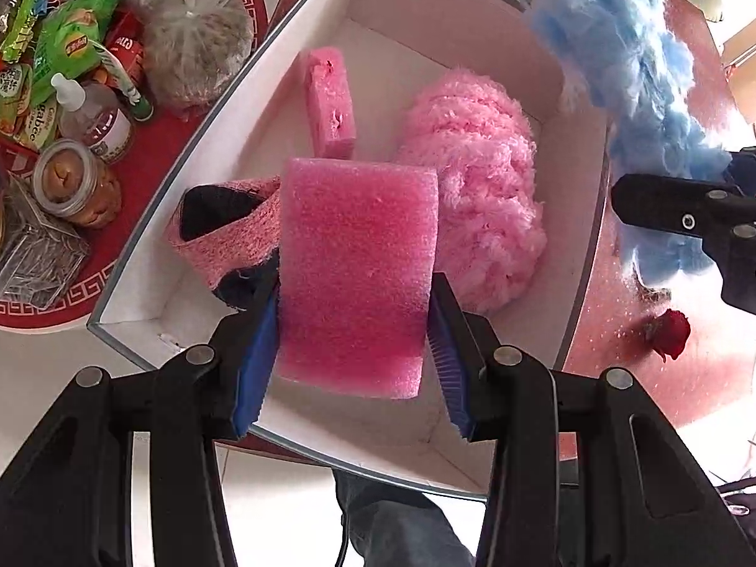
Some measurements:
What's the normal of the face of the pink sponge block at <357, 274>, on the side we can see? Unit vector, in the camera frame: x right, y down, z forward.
x=-0.04, y=0.33, z=-0.94
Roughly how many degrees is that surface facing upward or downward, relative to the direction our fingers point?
11 degrees up
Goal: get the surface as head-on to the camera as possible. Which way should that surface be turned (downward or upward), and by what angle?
Turn it 18 degrees up
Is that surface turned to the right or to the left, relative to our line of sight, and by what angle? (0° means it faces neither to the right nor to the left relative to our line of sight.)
6 degrees left
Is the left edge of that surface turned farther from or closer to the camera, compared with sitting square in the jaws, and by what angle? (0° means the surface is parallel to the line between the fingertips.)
6 degrees farther
